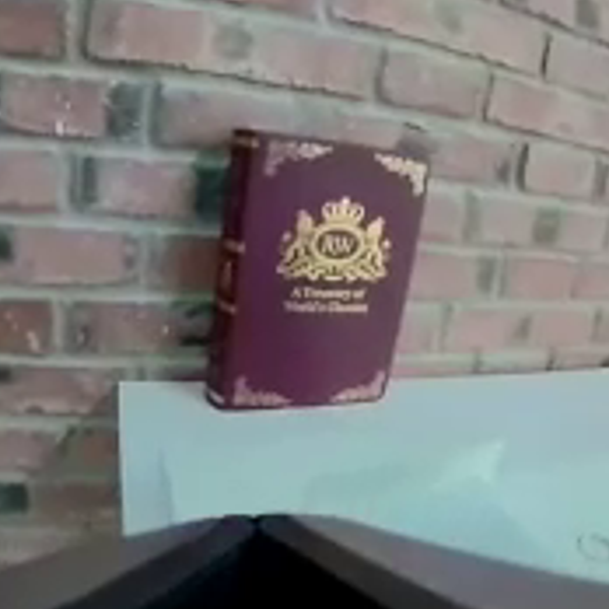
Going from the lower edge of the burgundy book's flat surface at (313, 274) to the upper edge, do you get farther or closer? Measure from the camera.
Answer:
closer
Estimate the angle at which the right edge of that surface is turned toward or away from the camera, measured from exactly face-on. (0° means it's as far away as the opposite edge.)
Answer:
away by 26°
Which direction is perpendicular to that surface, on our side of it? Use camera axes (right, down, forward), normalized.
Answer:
x=0.41, y=0.32, z=-0.85
